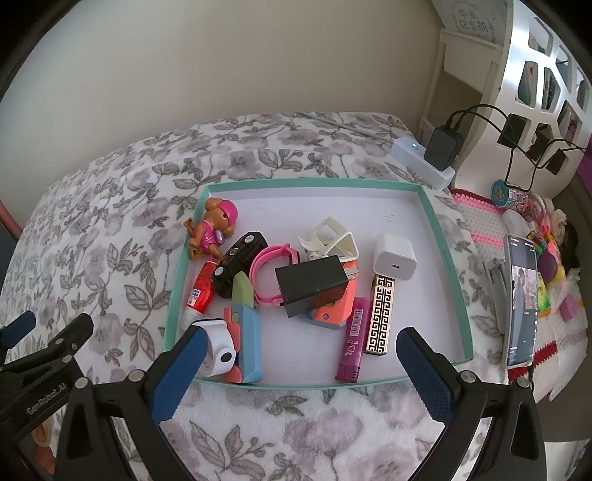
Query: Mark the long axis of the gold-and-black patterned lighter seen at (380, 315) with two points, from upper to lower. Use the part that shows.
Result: (385, 274) and (374, 355)
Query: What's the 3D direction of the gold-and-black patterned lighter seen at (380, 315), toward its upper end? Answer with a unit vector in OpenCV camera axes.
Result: x=0.24, y=-0.82, z=0.51
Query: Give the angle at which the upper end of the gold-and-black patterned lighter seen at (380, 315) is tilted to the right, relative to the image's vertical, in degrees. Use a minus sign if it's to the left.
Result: 7
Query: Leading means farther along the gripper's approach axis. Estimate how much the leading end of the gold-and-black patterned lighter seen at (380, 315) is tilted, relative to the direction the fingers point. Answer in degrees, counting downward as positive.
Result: -48
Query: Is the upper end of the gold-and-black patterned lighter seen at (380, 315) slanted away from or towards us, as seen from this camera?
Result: away from us
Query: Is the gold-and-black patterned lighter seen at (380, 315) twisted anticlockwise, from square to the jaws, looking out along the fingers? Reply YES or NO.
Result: NO
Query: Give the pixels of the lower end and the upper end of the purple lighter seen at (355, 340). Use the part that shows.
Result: (345, 383) and (363, 297)
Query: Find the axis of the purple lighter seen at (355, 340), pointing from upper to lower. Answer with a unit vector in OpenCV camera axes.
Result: x=-0.26, y=0.82, z=-0.51
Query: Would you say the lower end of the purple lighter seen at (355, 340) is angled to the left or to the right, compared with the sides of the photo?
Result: to the left
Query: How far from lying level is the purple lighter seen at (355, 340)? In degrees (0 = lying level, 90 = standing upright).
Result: 2 degrees
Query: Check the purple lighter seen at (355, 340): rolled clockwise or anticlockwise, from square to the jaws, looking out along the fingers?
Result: clockwise
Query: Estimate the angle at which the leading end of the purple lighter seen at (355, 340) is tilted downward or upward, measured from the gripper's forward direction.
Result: 48 degrees upward
